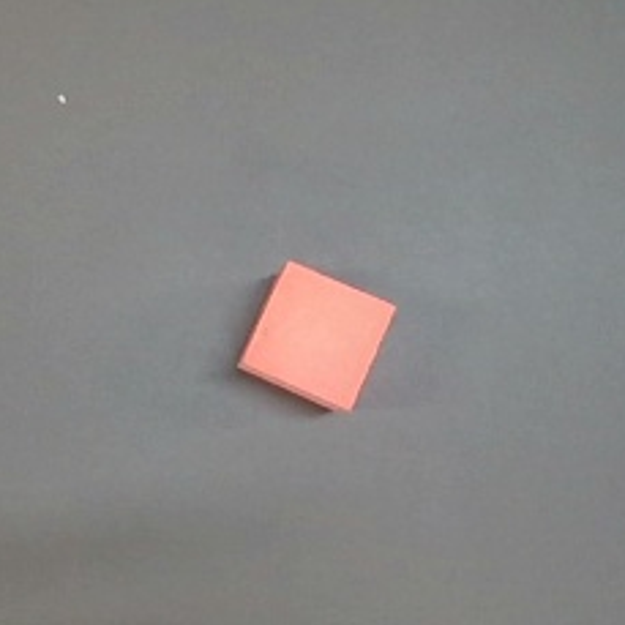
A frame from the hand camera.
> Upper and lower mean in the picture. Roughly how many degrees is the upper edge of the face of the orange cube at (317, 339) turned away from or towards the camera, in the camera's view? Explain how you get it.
Normal (right, down, forward): (0.05, -0.04, -1.00)
Result: Away by 1 degree.
